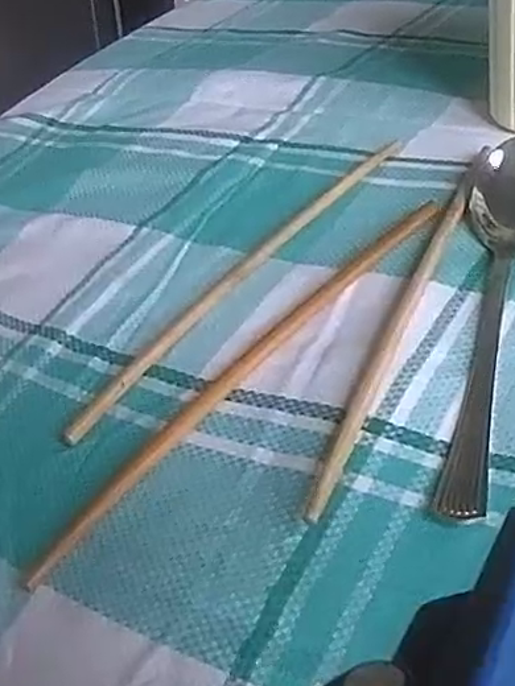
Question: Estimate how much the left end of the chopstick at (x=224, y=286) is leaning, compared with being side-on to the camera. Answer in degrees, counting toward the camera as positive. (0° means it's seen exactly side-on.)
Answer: 34

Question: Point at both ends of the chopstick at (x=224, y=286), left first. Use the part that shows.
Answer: (x=65, y=441) and (x=396, y=142)

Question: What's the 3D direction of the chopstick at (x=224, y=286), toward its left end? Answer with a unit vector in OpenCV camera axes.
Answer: x=-0.62, y=0.59, z=-0.51

